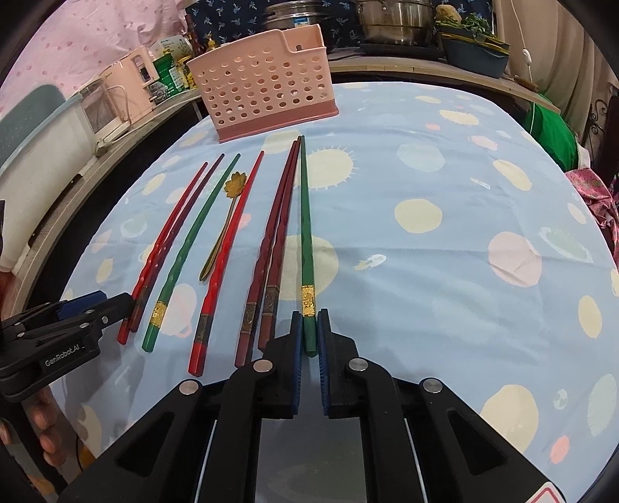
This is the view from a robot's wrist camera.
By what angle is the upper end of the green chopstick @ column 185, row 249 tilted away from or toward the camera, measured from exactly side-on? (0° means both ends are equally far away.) 34 deg away
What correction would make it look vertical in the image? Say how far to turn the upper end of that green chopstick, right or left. Turn it 25 deg left
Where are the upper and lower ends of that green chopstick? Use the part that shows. column 239, row 153 and column 146, row 351
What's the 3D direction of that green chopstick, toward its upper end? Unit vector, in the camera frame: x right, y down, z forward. (0.12, -0.80, 0.59)
